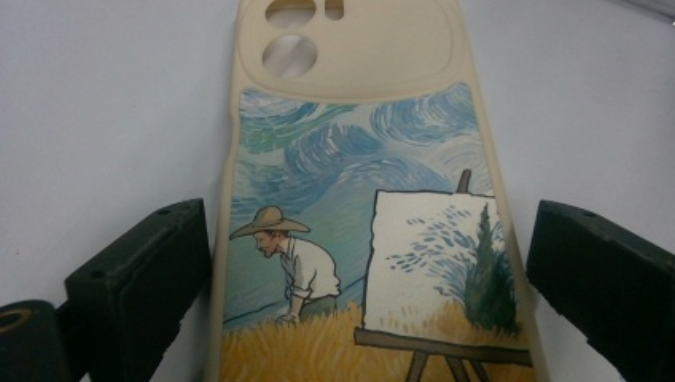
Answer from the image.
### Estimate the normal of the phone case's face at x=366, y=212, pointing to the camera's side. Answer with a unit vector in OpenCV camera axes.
x=0.01, y=-0.40, z=-0.92

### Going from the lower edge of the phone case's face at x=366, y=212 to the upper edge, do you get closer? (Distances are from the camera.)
No.

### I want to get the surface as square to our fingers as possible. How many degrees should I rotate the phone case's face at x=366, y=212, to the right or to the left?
Turn it to the left by 1 deg.

